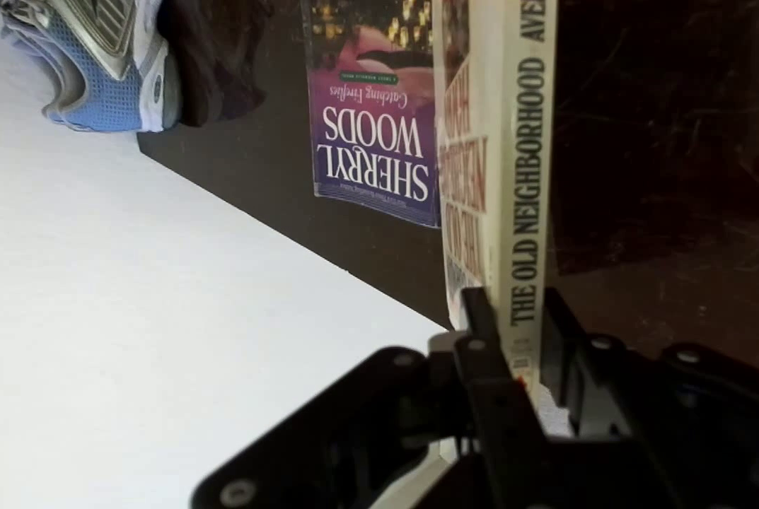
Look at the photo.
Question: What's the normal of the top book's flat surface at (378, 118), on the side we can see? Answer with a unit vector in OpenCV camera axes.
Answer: (-0.72, 0.31, -0.62)

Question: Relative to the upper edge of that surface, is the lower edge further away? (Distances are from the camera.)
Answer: Yes.

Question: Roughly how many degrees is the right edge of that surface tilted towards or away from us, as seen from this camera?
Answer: Towards by 47 deg.

